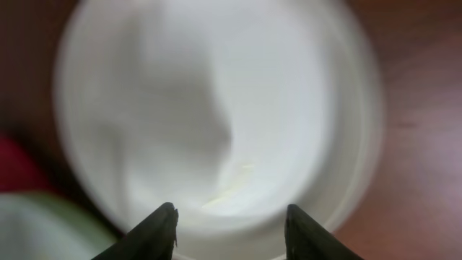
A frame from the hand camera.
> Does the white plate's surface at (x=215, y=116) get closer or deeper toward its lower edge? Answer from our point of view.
Deeper
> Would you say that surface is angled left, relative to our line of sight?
Yes
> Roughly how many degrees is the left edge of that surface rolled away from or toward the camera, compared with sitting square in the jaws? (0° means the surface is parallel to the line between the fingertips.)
Away from the camera by 17°
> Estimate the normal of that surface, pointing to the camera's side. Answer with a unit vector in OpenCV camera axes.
(-0.29, 0.26, -0.92)
